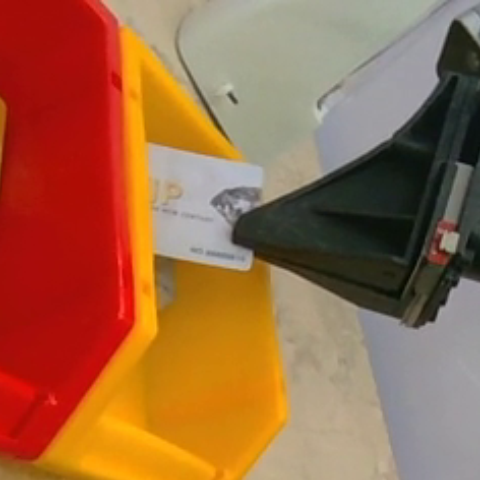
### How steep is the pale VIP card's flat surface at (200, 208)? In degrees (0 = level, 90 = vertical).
57 degrees

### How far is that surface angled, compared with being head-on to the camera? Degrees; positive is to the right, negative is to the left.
0

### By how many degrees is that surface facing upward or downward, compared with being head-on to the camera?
up by 32 degrees

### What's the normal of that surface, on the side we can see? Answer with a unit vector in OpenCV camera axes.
x=0.05, y=-0.50, z=-0.87

